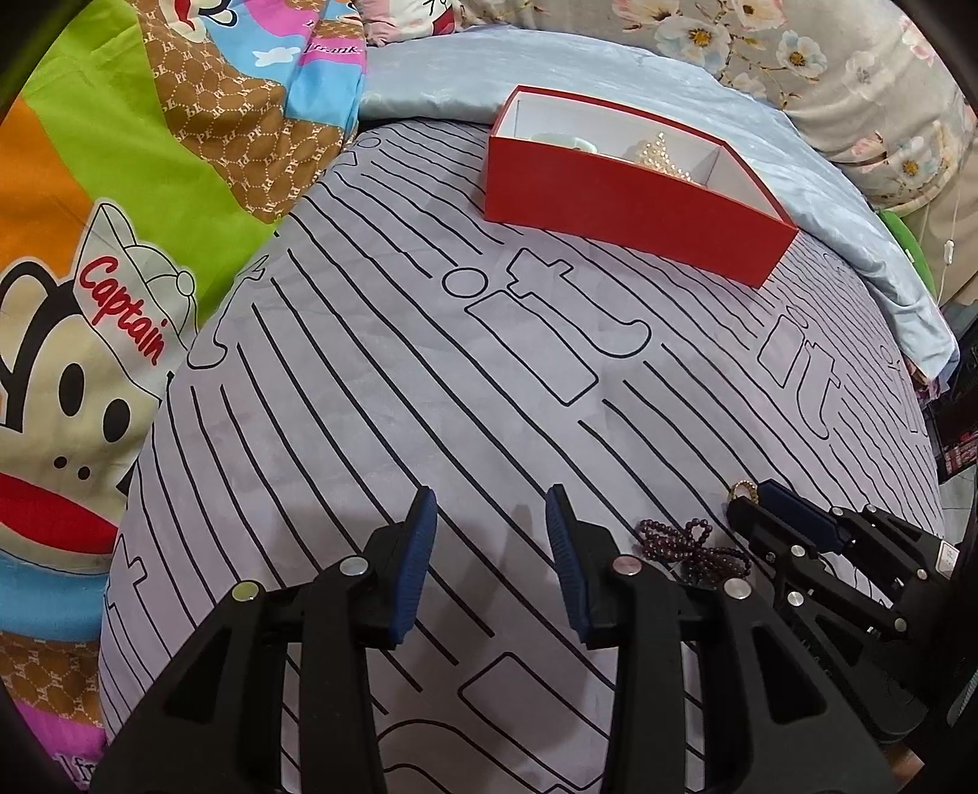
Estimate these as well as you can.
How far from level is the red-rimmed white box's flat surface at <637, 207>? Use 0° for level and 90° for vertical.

89°

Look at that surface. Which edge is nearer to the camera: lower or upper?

the upper edge

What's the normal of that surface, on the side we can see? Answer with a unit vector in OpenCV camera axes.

(-0.16, 0.87, -0.47)

